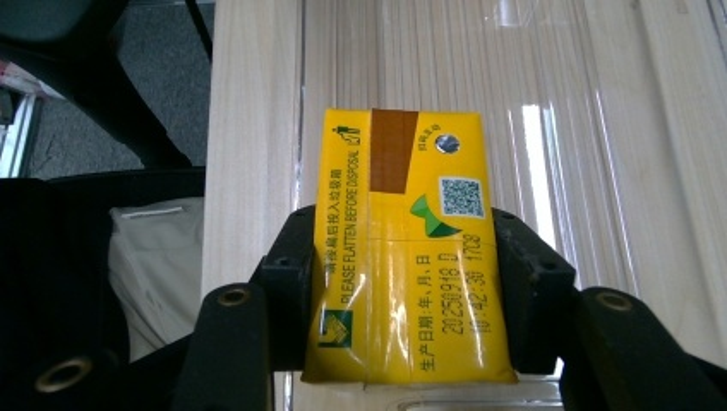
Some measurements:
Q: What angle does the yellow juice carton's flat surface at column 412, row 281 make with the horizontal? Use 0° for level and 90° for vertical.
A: 9°
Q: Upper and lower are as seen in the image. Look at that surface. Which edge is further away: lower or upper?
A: the upper edge
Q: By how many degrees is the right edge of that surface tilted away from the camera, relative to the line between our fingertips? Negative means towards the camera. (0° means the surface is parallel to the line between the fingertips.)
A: 1
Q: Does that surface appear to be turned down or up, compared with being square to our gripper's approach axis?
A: up
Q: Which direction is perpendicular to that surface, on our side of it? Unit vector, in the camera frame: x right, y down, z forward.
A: (0.03, -0.38, -0.93)
